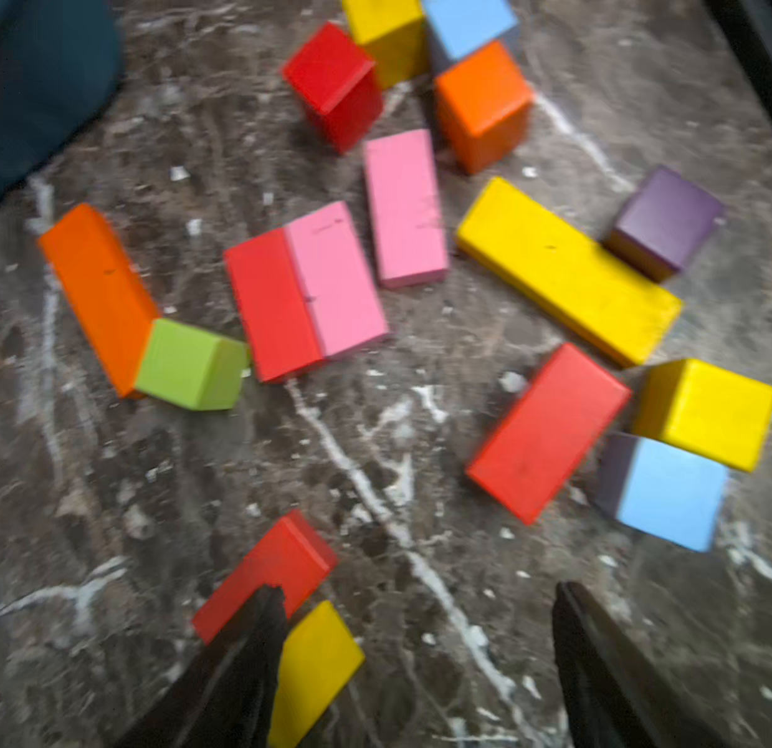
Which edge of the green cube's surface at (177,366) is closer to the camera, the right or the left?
right
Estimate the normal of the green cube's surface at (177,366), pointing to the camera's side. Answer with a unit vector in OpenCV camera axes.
x=-0.19, y=-0.06, z=-0.98
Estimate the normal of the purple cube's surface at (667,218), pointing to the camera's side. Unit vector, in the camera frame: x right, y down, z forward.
x=-0.18, y=-0.05, z=-0.98
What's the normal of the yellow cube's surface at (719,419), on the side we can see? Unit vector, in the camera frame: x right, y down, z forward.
x=-0.19, y=-0.06, z=-0.98
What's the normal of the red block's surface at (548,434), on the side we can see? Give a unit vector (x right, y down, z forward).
x=-0.19, y=-0.06, z=-0.98
